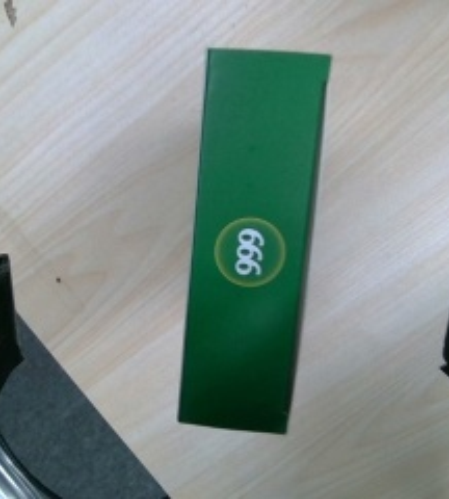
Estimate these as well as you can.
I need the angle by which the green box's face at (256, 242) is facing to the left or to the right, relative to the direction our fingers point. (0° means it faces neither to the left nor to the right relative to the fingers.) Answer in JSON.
{"direction": "left", "degrees": 7}

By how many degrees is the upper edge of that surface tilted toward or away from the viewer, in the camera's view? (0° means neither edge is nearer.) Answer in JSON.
{"direction": "toward", "degrees": 8}

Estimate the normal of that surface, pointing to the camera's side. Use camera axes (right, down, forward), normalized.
x=-0.04, y=0.16, z=-0.99

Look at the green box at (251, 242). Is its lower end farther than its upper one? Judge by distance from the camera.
Yes.

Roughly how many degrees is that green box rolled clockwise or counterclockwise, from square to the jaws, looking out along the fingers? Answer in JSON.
{"direction": "CW", "degrees": 5}

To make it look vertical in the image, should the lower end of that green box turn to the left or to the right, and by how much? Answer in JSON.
{"turn": "right", "degrees": 6}

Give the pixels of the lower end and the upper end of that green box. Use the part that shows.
(230, 428) and (271, 51)

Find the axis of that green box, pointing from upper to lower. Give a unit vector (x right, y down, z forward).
x=-0.10, y=0.98, z=0.16

